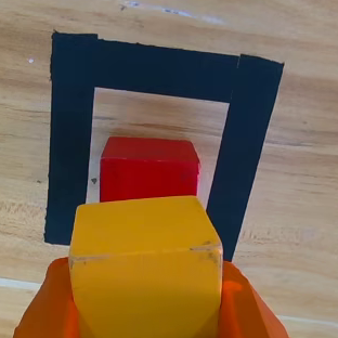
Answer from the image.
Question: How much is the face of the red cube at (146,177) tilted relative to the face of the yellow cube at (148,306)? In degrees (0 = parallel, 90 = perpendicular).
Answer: 7°

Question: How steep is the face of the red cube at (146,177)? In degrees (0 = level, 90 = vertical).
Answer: 0°

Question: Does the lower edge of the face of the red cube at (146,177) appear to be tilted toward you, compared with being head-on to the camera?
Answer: no

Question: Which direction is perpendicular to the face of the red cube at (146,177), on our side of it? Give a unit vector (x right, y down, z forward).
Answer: [0.03, 0.27, -0.96]

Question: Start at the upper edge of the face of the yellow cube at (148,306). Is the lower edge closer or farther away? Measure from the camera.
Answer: farther away

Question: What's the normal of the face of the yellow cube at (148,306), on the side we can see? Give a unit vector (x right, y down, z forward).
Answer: [0.14, 0.23, -0.96]

